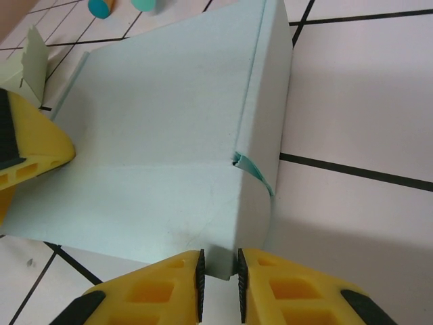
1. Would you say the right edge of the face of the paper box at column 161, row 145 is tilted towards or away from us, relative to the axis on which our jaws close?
Towards us.
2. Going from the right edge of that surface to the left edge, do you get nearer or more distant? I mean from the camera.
More distant.
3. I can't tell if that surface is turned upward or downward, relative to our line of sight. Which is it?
Upward.
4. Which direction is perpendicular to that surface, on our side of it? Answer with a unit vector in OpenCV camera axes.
(-0.47, -0.40, -0.79)
